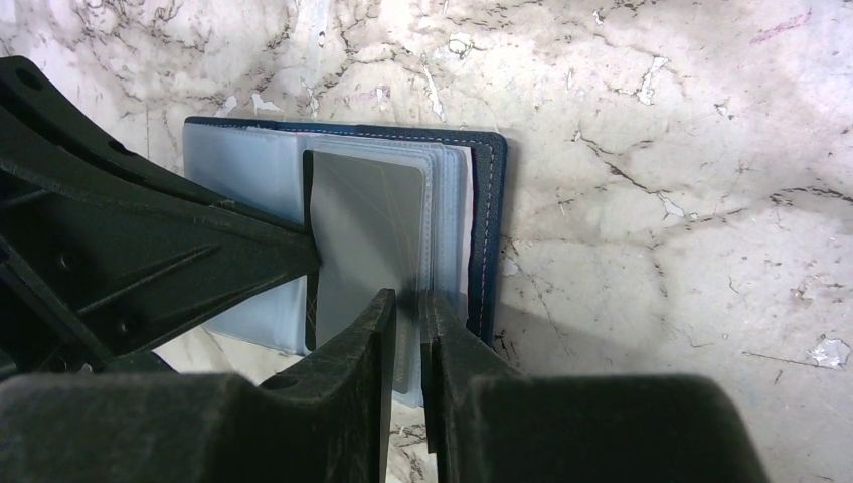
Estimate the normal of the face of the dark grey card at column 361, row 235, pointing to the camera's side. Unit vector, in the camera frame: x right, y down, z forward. x=-0.51, y=0.20, z=-0.84
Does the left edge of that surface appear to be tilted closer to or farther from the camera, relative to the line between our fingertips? farther from the camera
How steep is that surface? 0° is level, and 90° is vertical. 3°
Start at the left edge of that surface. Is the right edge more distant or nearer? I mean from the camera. nearer
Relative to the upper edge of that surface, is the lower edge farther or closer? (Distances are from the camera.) farther
